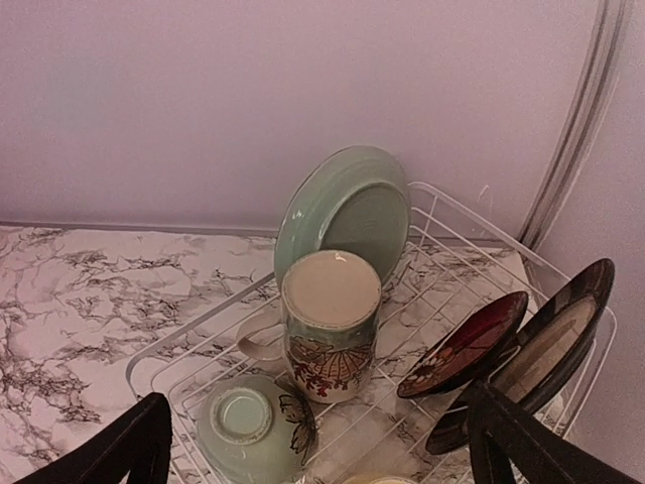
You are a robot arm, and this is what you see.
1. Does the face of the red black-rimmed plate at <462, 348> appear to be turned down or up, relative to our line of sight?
Up
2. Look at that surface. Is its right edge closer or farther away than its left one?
Closer
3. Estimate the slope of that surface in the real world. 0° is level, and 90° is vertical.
68°
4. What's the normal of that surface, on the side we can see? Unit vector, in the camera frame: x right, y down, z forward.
(-0.63, -0.75, 0.21)
